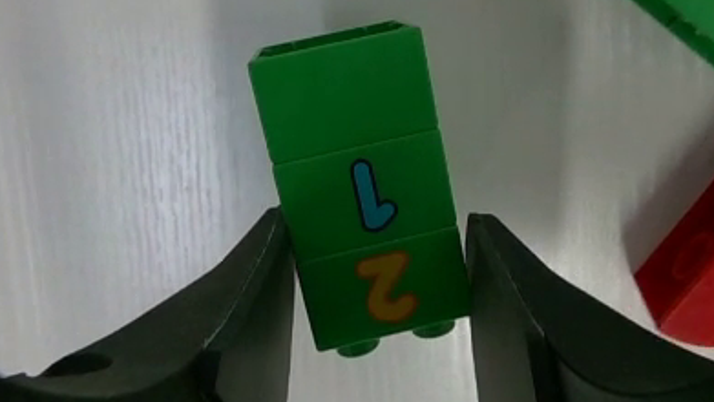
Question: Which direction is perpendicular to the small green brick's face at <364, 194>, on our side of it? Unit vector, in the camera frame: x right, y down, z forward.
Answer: [-0.01, 0.26, -0.97]

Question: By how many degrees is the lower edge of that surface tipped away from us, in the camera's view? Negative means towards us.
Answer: 15

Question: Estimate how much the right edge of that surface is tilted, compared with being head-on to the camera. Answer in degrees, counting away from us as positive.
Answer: 0

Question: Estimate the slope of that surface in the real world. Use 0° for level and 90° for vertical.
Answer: 7 degrees

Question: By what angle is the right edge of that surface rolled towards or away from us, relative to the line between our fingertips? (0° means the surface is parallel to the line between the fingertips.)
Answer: away by 2 degrees

